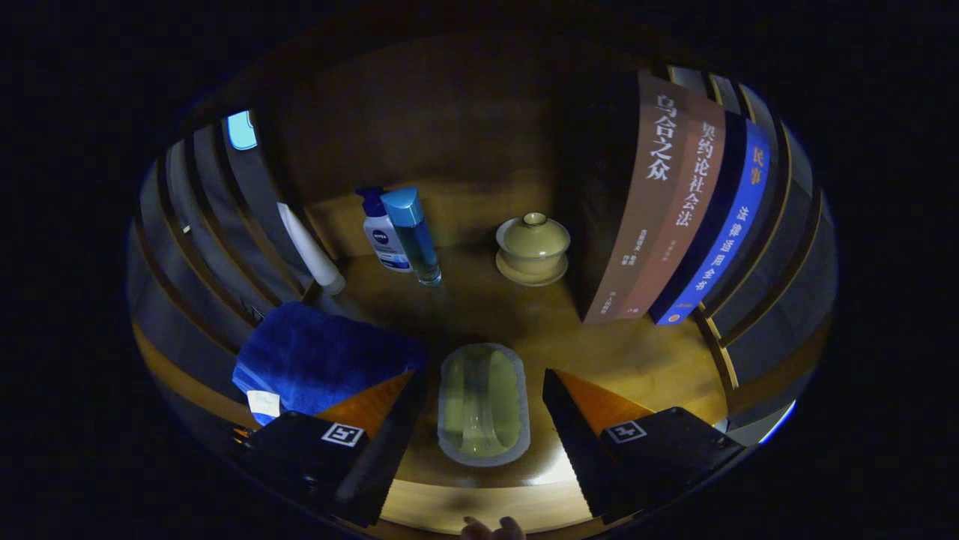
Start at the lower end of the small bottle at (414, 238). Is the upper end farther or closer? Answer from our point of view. closer
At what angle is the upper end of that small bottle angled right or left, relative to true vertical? right by 1 degree
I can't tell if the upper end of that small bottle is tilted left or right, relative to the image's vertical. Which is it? left
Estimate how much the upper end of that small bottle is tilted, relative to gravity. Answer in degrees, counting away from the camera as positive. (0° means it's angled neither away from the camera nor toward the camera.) -4
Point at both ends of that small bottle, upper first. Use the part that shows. (397, 190) and (434, 286)
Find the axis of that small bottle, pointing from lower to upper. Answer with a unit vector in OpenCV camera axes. [-0.08, -0.66, -0.75]
